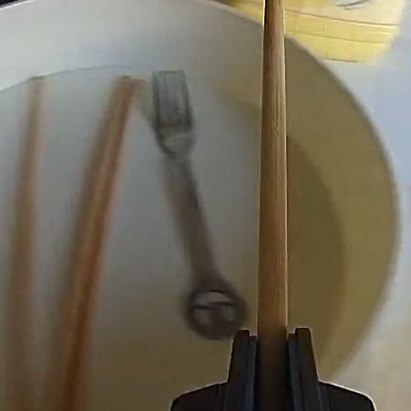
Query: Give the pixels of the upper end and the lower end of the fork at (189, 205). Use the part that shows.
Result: (164, 70) and (218, 340)
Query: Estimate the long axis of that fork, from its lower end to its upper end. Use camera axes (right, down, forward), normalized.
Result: x=-0.17, y=-0.80, z=0.57
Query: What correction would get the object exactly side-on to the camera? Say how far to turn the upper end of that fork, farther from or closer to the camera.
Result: Turn it 37° closer to the camera
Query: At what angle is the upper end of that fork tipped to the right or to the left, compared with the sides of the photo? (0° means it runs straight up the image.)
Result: 11° to the left
